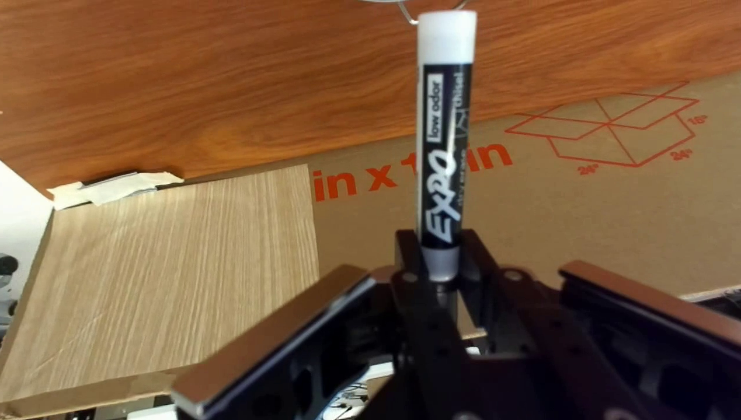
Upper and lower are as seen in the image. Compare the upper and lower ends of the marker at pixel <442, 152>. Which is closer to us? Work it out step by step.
Ends: lower <440, 281>; upper <445, 11>
Axis, upper to lower (right, down, forward): x=0.05, y=0.91, z=0.41
Result: Upper
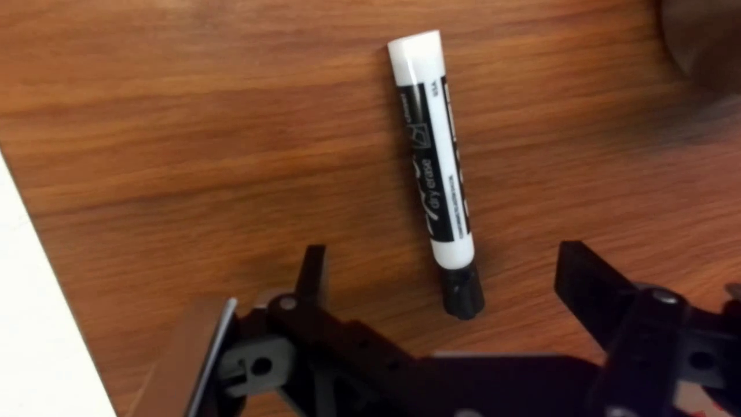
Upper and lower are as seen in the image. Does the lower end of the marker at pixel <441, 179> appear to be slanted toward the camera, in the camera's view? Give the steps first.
Ends: lower <468, 319>; upper <414, 34>
Axis, upper to lower (right, down, forward): x=0.24, y=0.91, z=0.35
Result: No
